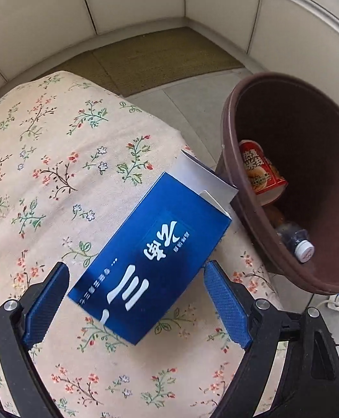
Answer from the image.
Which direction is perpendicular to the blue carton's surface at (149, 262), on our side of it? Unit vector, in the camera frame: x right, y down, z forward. x=0.03, y=-0.26, z=-0.97
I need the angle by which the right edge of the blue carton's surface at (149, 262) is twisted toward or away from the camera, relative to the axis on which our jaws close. toward the camera by 8 degrees
